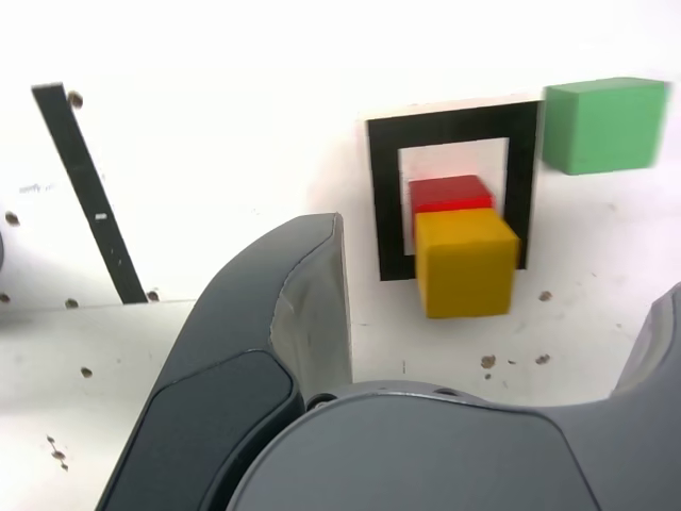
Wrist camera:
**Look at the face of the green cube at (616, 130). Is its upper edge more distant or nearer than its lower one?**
Nearer

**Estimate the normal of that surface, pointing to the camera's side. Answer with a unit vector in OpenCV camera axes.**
x=-0.08, y=0.45, z=-0.89

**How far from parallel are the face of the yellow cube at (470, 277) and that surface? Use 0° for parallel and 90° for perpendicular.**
3 degrees

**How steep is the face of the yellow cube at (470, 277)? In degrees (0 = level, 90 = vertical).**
1 degree

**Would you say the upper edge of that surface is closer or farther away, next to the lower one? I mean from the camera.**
Closer

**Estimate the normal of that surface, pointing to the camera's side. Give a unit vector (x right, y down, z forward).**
x=-0.03, y=0.44, z=-0.90

